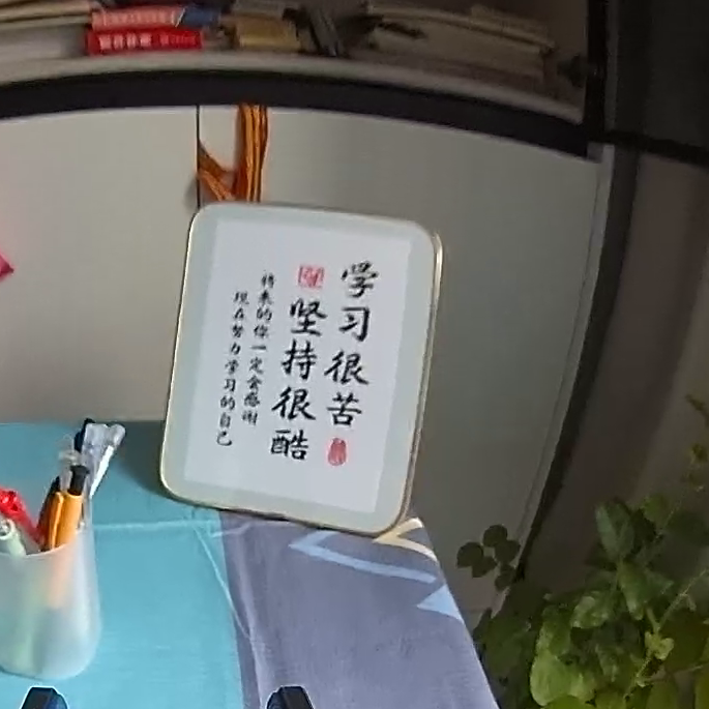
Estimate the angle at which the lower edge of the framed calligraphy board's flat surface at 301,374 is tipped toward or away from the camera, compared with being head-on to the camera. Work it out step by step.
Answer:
Normal (right, down, forward): x=-0.03, y=-0.10, z=-0.99
Result: 4° toward
